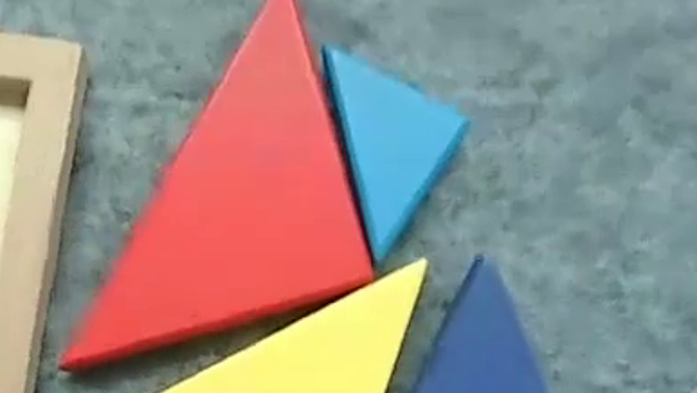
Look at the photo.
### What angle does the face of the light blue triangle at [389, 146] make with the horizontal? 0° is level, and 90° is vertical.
2°

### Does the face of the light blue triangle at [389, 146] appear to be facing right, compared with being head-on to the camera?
yes

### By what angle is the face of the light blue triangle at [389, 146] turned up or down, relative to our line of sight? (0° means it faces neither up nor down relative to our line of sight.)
20° up

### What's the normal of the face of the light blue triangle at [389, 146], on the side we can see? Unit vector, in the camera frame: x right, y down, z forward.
(0.10, -0.30, -0.95)

